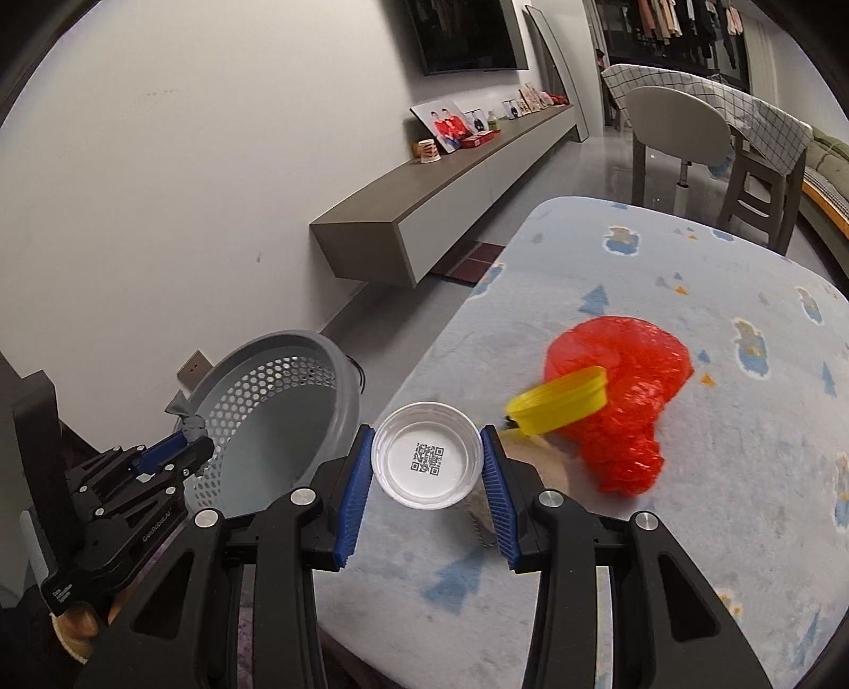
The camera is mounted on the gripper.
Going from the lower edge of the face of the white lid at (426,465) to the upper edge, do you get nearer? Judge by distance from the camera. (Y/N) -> N
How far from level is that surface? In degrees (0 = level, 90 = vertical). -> 13 degrees.
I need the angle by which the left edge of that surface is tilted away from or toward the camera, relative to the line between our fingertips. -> 1 degree away.
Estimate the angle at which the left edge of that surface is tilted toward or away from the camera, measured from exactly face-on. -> 1 degree away.
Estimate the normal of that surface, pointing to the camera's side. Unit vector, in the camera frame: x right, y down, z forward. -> x=-0.03, y=-0.63, z=-0.78
